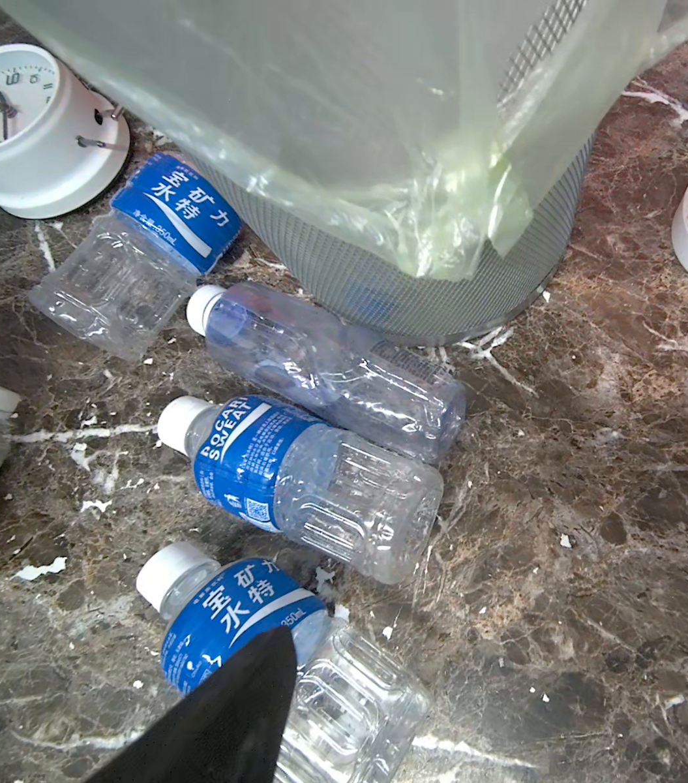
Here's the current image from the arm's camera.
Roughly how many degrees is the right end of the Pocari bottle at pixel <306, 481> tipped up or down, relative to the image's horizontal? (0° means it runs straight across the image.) 25 degrees down
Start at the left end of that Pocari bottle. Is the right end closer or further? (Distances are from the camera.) Closer
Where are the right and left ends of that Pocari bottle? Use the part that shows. <428, 539> and <161, 413>
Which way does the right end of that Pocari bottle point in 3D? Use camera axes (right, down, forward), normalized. (0.83, 0.35, -0.44)
